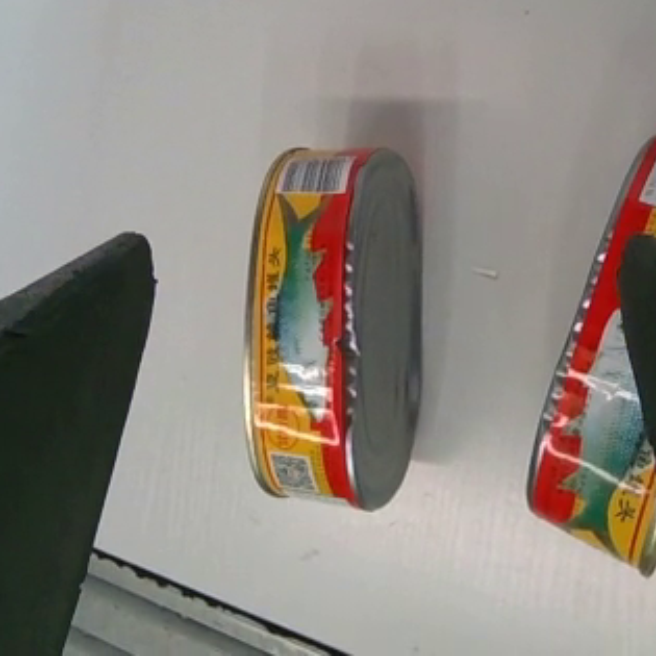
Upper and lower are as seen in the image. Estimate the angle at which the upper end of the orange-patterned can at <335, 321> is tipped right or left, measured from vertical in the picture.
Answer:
1° right
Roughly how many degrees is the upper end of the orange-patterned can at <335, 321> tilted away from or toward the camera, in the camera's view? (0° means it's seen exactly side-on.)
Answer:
5° toward
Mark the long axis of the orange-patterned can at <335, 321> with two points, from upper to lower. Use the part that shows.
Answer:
<339, 148> and <331, 509>
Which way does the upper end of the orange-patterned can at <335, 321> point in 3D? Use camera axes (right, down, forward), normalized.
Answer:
(0.01, -1.00, -0.09)
